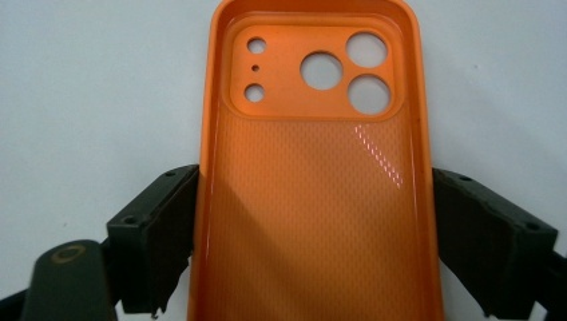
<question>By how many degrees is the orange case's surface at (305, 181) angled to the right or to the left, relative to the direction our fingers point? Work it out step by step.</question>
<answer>Normal (right, down, forward): [-0.01, -0.24, -0.97]
Fingers: [-0.01, -0.31, 0.95]
Result: 1° left</answer>
